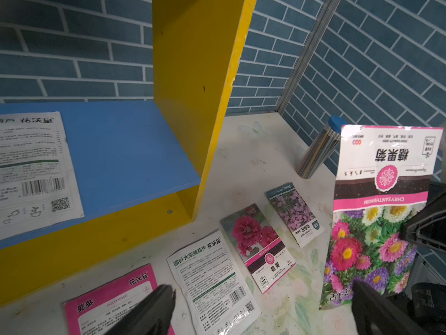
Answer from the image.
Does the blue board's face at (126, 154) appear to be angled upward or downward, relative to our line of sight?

Up

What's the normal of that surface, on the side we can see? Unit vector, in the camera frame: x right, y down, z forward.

(0.24, -0.64, -0.73)

